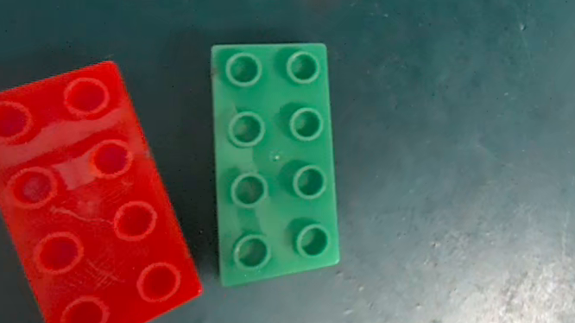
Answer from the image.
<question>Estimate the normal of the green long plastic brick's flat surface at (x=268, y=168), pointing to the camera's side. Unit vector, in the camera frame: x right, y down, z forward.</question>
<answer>[0.05, -0.06, -1.00]</answer>
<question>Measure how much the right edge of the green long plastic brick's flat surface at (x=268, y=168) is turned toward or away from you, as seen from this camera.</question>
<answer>Away by 1°</answer>
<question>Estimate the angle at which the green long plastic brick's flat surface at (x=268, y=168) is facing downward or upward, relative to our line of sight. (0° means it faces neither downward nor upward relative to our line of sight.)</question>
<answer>Up by 3°</answer>
